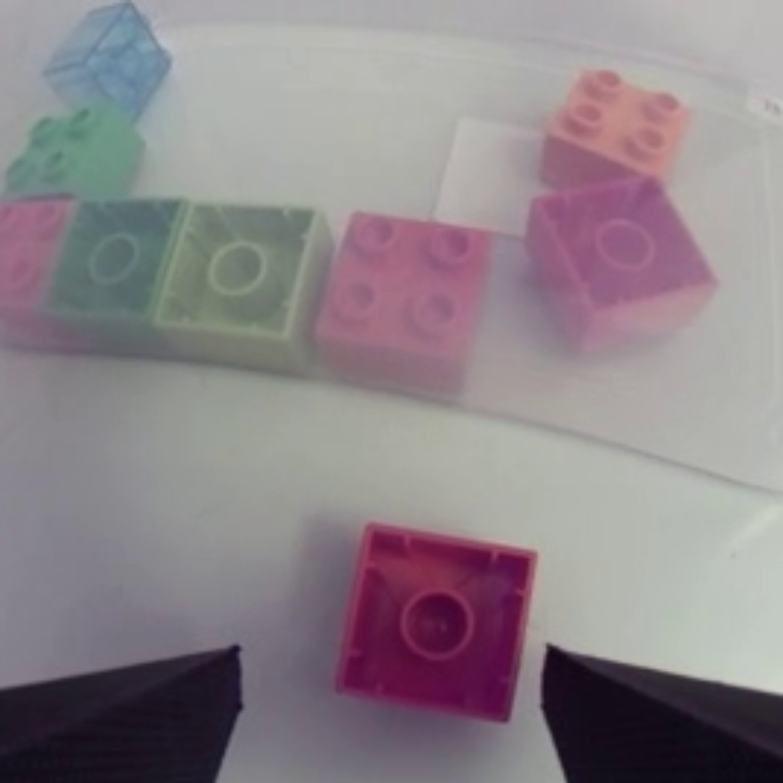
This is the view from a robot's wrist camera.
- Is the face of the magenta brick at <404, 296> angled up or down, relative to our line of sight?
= Up
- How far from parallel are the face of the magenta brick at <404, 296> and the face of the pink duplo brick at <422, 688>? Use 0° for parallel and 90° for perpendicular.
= 6°
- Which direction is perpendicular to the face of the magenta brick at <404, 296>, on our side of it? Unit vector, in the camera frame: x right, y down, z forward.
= (-0.07, -0.26, -0.96)
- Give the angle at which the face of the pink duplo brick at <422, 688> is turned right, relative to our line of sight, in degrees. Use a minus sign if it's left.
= -2
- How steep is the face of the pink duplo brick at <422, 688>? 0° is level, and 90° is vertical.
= 1°
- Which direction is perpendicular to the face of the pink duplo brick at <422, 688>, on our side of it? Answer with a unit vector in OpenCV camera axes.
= (-0.09, -0.36, -0.93)
